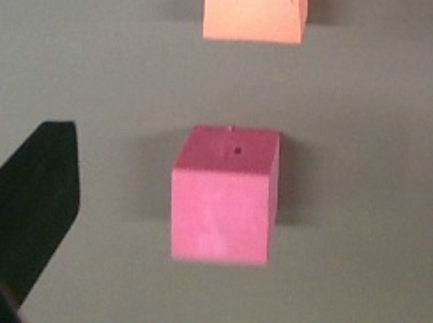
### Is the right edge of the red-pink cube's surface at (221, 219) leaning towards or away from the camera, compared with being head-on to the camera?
Towards the camera.

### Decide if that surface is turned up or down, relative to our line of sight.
Down.

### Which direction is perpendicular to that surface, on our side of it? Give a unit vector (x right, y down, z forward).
x=-0.21, y=0.46, z=-0.86

